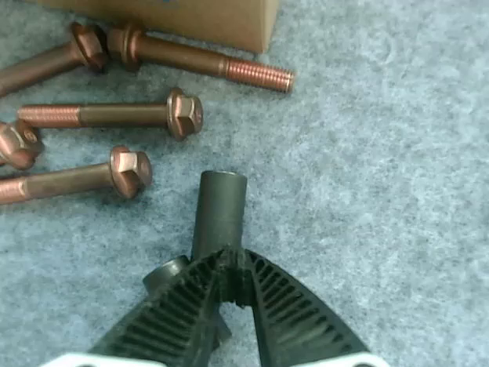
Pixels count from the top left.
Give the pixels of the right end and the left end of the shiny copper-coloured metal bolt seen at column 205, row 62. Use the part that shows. column 293, row 83 and column 107, row 40
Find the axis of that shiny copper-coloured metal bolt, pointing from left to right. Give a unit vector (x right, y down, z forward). x=0.97, y=0.23, z=-0.05
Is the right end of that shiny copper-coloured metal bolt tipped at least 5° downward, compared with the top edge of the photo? yes
